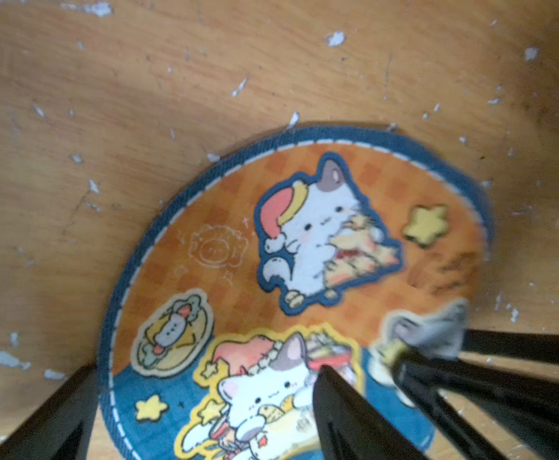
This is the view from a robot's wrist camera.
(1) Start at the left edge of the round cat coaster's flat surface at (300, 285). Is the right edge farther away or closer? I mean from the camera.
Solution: Farther away.
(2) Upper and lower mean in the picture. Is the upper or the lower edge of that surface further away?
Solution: Lower.
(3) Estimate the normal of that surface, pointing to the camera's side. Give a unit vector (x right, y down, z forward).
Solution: x=0.55, y=0.22, z=-0.80
